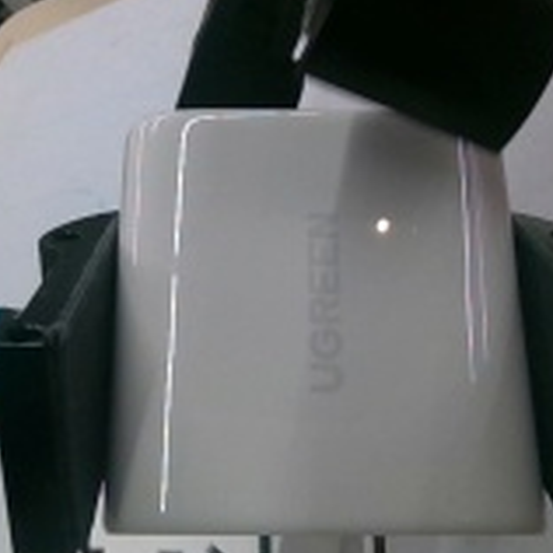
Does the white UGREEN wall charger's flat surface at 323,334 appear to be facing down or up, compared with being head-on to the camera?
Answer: Up.
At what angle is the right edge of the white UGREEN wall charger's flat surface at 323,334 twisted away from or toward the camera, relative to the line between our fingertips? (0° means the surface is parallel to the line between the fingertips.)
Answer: Toward the camera by 3 deg.
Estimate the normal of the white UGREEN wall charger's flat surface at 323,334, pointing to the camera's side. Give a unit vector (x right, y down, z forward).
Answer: (-0.01, -0.32, -0.95)
